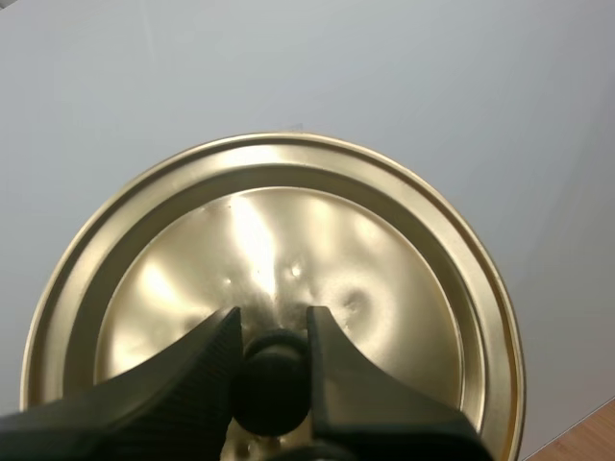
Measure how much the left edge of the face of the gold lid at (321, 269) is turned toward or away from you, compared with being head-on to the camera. 2° toward me
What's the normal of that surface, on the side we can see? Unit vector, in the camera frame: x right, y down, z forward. x=0.01, y=-0.08, z=-1.00
